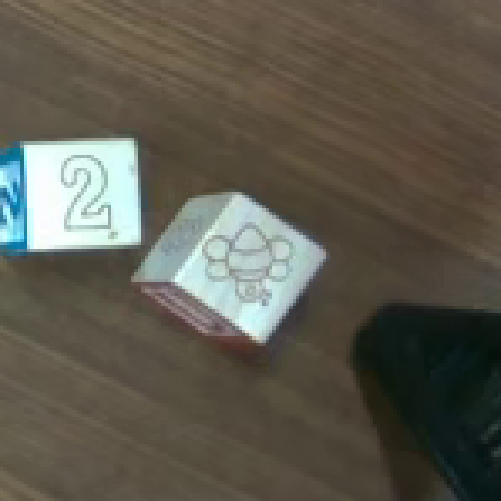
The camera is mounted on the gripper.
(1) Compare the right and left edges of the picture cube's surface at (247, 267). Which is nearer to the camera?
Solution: The left edge
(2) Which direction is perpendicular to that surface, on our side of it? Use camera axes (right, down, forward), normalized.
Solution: [0.49, -0.07, -0.87]
